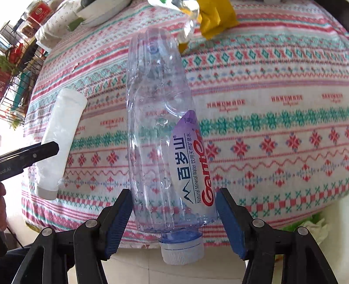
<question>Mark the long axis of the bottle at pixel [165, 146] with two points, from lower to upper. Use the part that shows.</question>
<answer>[184, 264] and [149, 28]</answer>
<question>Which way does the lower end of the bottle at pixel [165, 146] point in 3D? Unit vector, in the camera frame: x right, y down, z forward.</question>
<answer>(0.16, 0.95, -0.27)</answer>
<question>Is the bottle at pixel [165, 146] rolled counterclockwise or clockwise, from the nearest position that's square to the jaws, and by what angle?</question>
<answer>10 degrees CCW</answer>
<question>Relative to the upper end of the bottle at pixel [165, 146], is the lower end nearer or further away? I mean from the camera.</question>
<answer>Nearer</answer>
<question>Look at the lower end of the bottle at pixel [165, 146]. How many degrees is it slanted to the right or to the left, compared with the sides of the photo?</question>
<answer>8 degrees right</answer>
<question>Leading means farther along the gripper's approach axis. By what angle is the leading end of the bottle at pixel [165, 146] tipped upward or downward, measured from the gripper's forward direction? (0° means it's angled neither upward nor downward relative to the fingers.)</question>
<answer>61 degrees up</answer>
